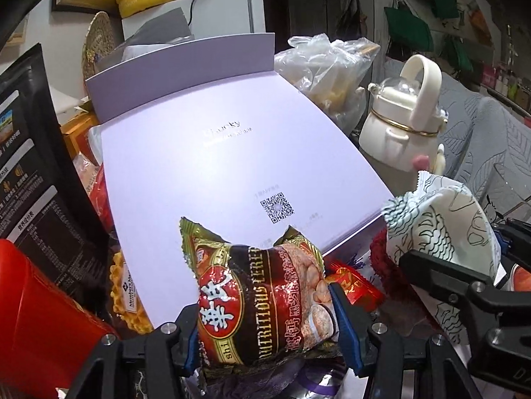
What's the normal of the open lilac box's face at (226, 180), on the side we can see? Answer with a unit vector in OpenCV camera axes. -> [0.16, -0.47, -0.87]
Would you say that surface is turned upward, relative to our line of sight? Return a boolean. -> True
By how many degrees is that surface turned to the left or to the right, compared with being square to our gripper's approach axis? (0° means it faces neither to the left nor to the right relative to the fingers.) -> 12 deg right
